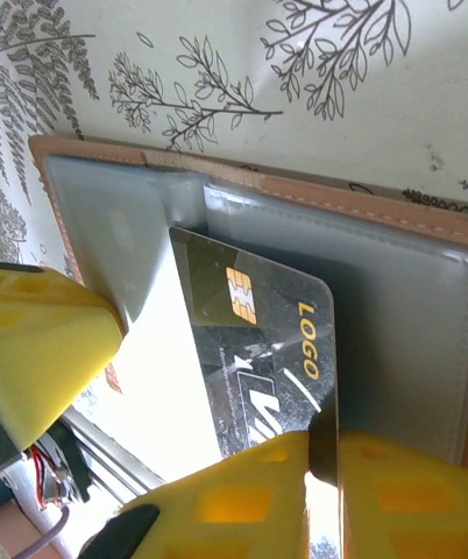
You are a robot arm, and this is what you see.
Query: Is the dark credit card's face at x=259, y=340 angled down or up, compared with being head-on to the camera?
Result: Down.
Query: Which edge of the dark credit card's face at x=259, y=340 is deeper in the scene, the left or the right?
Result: The left edge.
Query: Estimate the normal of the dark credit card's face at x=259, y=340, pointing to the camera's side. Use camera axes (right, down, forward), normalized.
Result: (-0.77, 0.35, -0.53)
